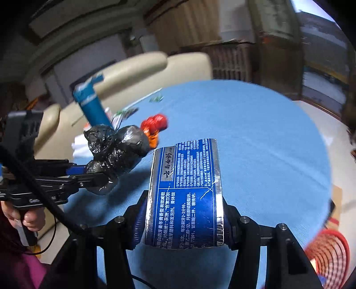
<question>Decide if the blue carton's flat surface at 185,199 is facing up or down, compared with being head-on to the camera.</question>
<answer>up</answer>
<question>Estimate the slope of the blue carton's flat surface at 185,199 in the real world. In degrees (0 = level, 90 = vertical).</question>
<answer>14 degrees</answer>
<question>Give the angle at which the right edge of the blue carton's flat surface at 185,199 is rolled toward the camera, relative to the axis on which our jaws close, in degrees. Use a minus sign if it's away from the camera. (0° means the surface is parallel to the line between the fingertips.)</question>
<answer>11</answer>
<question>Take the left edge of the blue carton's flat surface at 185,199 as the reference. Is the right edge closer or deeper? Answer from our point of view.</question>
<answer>closer</answer>
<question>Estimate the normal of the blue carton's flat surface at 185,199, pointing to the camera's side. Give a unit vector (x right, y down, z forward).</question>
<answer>x=-0.20, y=-0.59, z=-0.78</answer>
